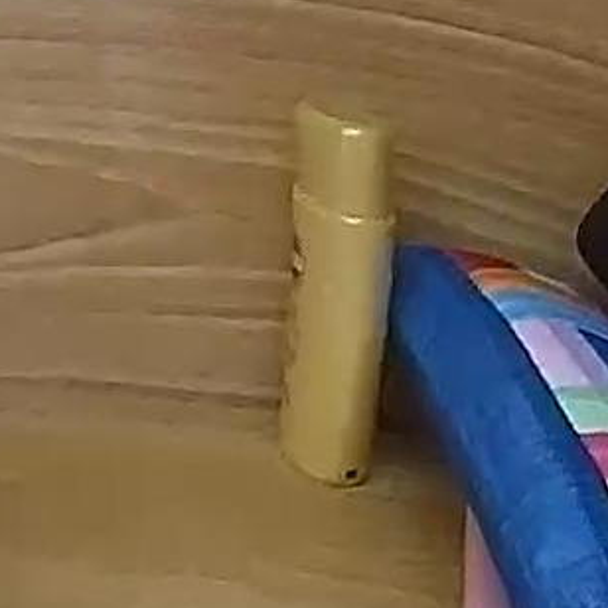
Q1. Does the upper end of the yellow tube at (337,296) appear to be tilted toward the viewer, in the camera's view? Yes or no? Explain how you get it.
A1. Ends: upper (344,109); lower (317,483)
Axis, lower to upper (right, down, forward): x=0.12, y=-0.93, z=-0.34
Result: Yes.

